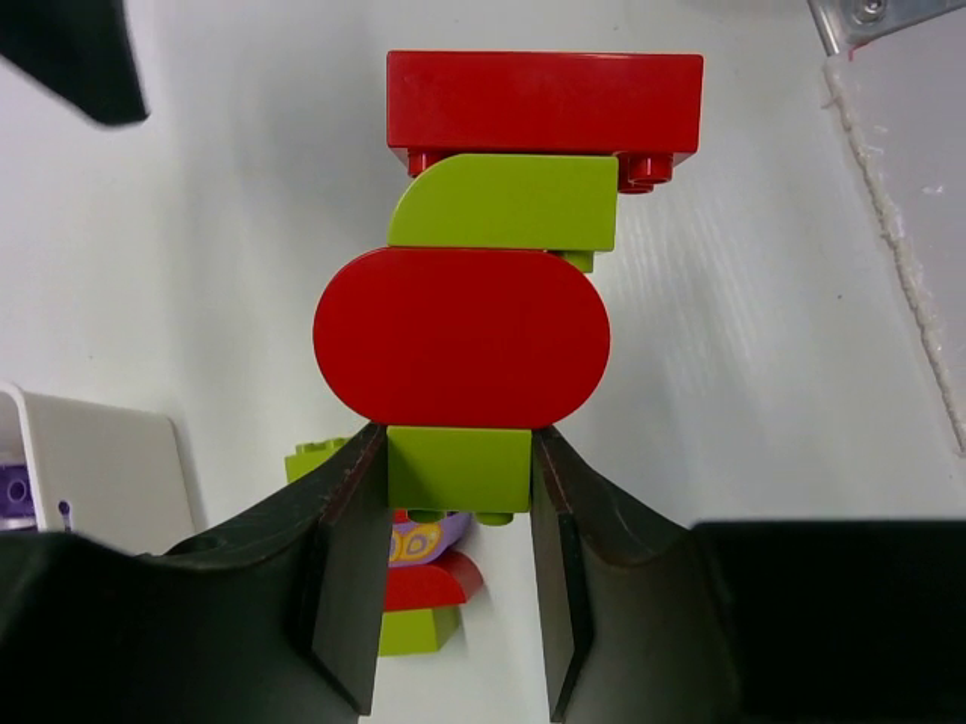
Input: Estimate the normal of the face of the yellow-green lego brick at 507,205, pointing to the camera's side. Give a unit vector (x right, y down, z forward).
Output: (-0.02, 0.17, -0.99)
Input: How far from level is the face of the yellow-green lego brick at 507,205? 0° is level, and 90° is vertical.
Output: 20°
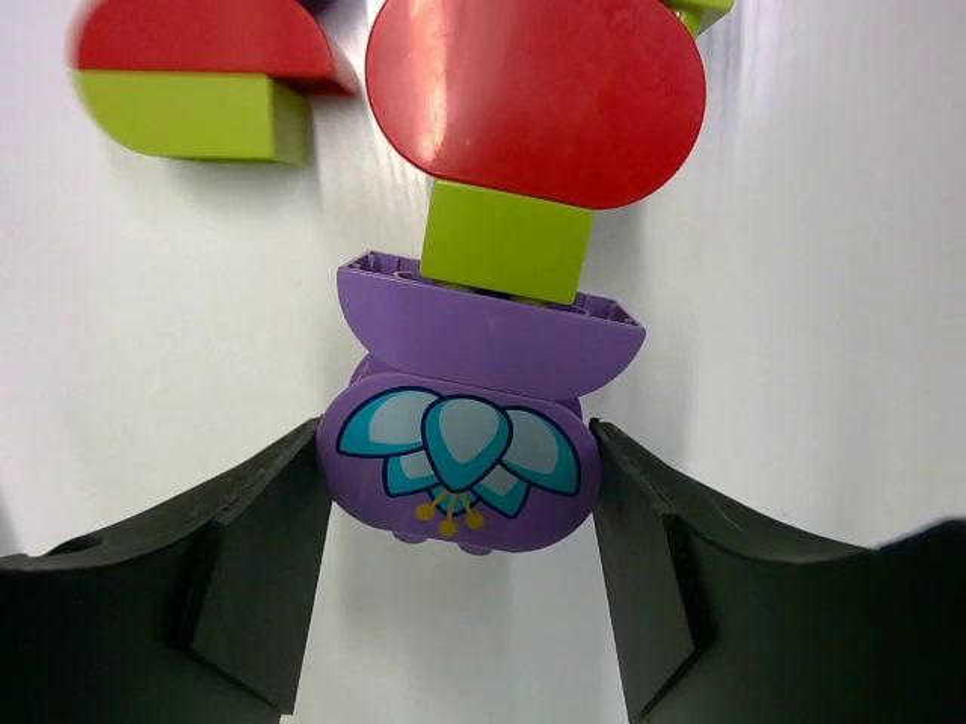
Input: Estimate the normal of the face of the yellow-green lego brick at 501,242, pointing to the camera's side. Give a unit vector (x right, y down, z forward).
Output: (-0.02, 0.33, -0.94)
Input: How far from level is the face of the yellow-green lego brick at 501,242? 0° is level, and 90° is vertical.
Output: 4°
